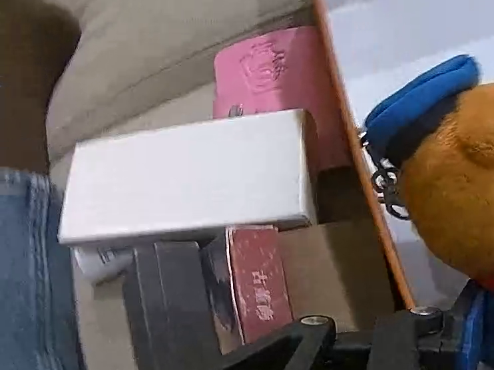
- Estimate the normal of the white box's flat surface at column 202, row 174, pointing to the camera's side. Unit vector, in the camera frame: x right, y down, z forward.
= (-0.40, -0.35, -0.85)
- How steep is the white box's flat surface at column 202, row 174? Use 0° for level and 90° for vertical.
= 3°
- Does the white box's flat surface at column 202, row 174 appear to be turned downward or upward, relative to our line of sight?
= up
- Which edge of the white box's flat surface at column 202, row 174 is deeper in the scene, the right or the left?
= left
